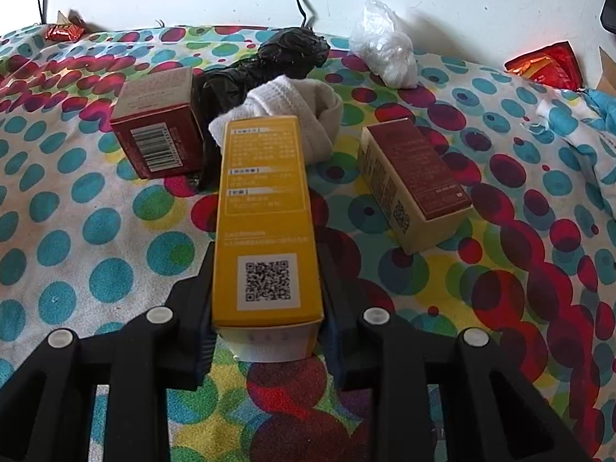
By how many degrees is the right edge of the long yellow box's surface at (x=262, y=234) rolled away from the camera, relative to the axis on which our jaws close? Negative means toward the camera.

-3

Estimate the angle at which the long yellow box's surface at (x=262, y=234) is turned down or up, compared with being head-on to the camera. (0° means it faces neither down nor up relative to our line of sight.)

31 deg up.

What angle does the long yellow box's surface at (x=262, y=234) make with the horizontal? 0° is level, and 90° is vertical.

1 deg.

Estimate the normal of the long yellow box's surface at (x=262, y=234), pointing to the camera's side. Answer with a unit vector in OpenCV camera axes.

(0.04, -0.53, -0.85)

